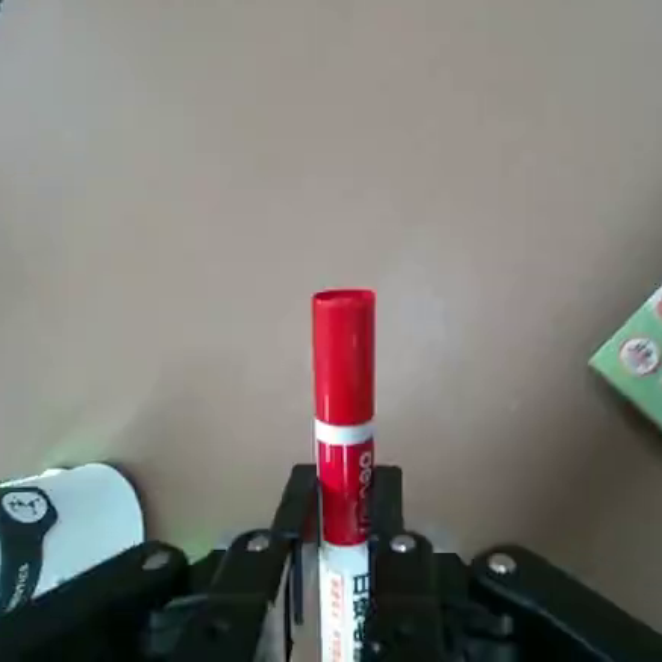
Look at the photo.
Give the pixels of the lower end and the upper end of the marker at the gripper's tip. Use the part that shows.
[341, 661] and [345, 289]
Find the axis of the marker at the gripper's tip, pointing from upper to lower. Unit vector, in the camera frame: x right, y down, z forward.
[0.00, 0.96, 0.28]
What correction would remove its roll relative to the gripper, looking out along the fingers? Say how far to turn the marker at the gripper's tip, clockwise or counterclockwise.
turn it counterclockwise by 2 degrees
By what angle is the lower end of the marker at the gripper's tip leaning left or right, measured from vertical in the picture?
left by 1 degree
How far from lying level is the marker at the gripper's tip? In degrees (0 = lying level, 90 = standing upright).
20 degrees
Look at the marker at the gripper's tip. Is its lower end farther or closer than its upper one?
farther
